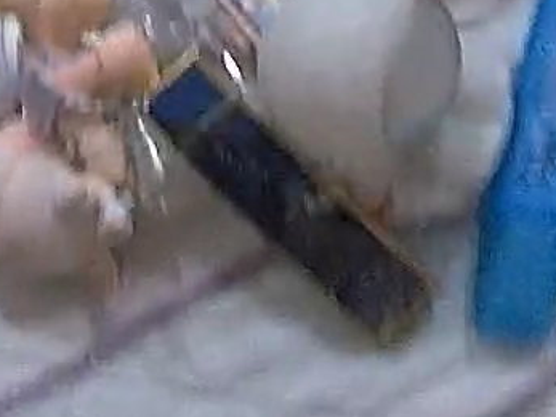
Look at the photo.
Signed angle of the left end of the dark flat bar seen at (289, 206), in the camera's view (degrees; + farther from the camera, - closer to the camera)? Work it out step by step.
Ends: left (167, 82); right (417, 322)
Axis, right to left (right, down, forward): [-0.69, -0.72, -0.06]
Result: -4
